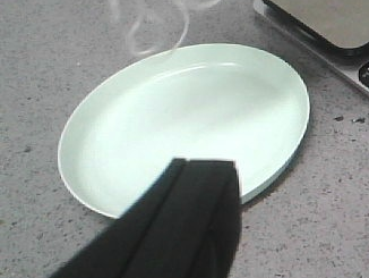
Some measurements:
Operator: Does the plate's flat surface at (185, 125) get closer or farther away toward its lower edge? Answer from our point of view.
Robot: Closer
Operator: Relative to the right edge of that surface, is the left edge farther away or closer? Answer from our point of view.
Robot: Farther away
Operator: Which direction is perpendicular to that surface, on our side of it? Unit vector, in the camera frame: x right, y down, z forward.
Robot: (-0.26, -0.67, -0.69)
